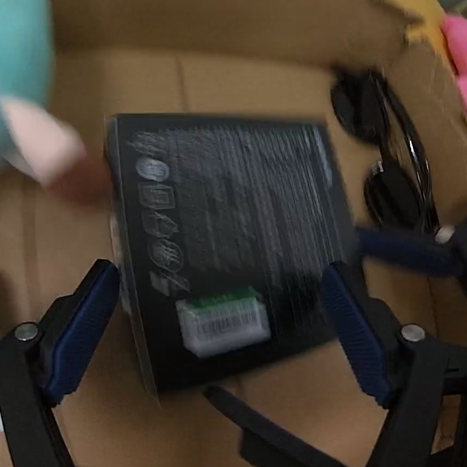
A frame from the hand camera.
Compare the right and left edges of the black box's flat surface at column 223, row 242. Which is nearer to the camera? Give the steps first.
Normal (right, down, forward): [0.41, -0.16, -0.90]
Result: the left edge
